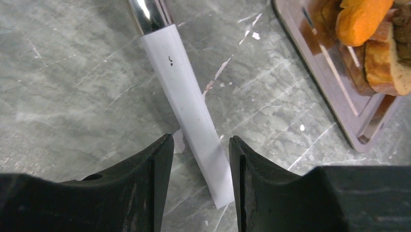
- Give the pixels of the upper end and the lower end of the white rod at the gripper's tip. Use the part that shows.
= (157, 29) and (229, 203)
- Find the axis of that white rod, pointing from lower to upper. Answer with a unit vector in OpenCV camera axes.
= (-0.33, -0.86, -0.39)
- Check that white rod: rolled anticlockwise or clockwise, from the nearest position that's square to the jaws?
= anticlockwise
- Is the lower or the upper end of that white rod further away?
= the lower end
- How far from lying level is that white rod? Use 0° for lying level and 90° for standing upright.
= 9 degrees
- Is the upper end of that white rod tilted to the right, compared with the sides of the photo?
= no
